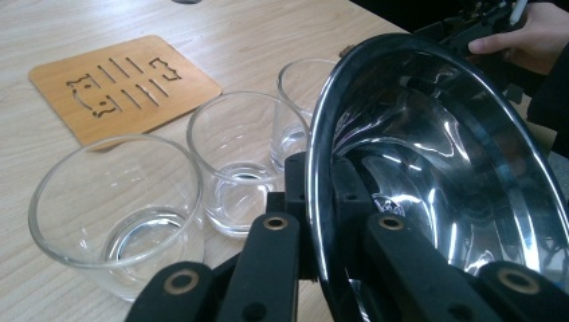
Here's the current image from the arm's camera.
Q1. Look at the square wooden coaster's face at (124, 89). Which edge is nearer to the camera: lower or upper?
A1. lower

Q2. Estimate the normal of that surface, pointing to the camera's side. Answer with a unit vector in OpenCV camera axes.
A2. [0.17, -0.61, -0.77]

